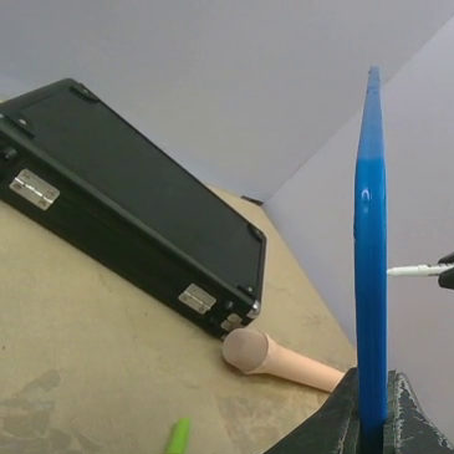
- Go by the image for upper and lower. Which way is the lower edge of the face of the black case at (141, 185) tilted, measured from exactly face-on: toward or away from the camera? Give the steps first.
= Normal (right, down, forward): (0.64, -0.67, -0.38)
Result: Toward.
